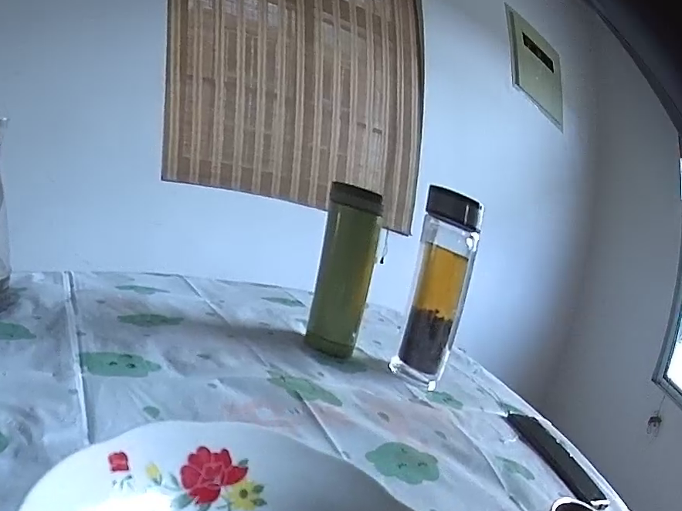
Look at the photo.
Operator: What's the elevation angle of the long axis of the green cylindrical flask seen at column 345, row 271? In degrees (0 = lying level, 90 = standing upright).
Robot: 87 degrees
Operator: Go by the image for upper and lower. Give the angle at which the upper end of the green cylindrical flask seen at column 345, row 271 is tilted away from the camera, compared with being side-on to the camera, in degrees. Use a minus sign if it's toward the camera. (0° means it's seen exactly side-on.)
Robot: -4
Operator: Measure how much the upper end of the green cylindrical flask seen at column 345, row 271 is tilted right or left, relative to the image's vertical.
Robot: right by 10 degrees
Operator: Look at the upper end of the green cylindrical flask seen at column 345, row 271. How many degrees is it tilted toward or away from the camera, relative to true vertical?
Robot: away from the camera by 3 degrees
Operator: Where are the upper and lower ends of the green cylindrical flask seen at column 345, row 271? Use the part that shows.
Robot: column 358, row 186 and column 326, row 355
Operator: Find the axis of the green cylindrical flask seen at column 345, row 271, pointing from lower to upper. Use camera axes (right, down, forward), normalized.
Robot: x=0.23, y=-0.97, z=-0.04
